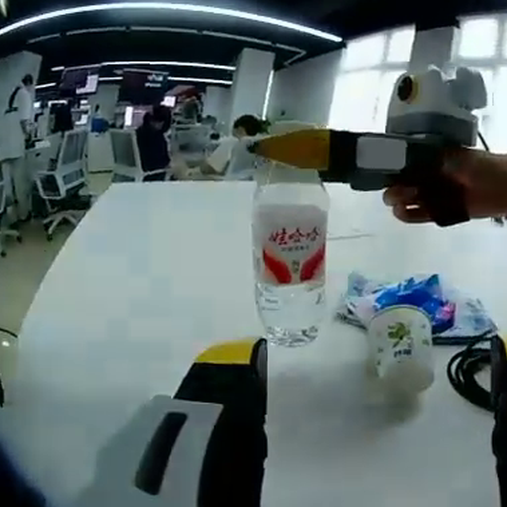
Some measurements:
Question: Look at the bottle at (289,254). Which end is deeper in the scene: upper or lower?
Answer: lower

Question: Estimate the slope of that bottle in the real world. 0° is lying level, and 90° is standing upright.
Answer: 85°

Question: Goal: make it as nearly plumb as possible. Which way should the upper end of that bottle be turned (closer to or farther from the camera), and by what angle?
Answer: turn it 4° closer to the camera

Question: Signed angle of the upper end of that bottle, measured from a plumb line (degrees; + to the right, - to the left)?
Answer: -3

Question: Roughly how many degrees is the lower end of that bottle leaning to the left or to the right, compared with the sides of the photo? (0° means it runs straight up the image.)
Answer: 1° left

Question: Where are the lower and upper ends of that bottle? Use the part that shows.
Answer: (290,346) and (293,161)

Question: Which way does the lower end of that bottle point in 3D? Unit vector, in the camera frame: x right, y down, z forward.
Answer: [0.02, 0.93, 0.37]

